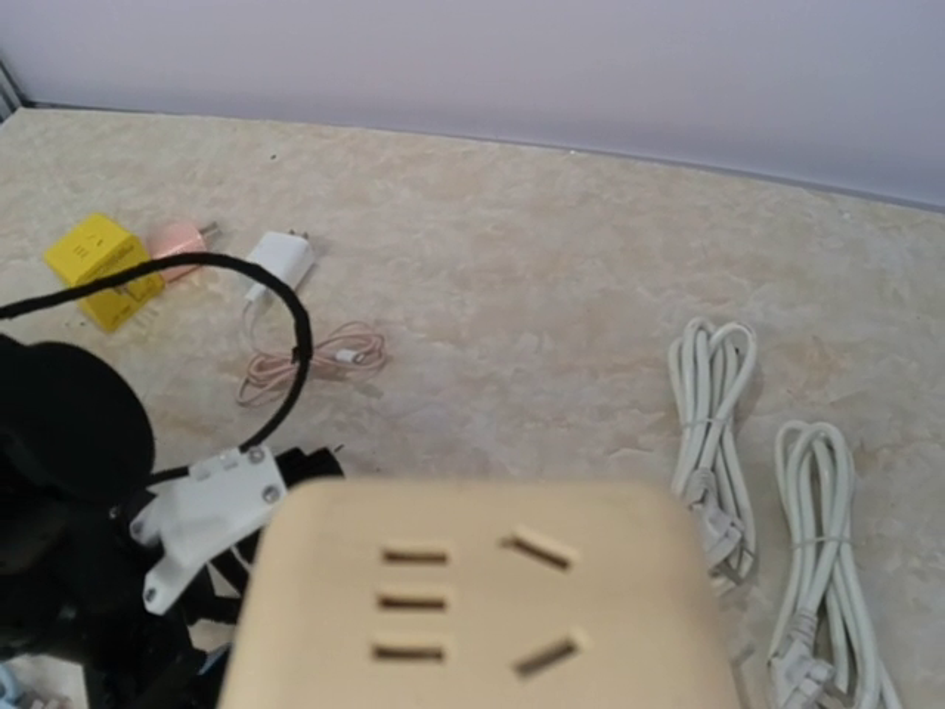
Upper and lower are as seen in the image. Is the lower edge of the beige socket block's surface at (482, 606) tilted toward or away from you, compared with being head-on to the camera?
Toward.
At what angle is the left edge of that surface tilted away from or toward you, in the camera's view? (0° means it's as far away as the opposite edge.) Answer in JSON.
{"direction": "toward", "degrees": 3}
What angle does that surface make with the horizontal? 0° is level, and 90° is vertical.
20°.
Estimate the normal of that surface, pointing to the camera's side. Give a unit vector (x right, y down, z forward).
[0.03, -0.84, -0.55]
